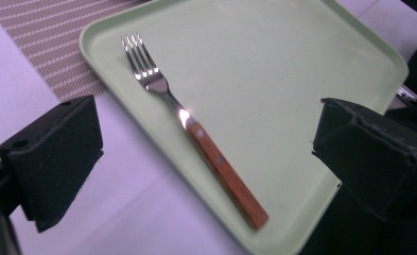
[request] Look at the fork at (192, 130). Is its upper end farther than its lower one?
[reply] yes
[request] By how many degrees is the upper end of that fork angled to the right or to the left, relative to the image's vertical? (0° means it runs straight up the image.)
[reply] left by 37°
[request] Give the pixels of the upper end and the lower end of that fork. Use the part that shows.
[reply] (122, 36) and (264, 224)
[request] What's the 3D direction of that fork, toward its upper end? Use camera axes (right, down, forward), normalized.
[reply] x=-0.60, y=-0.77, z=0.20
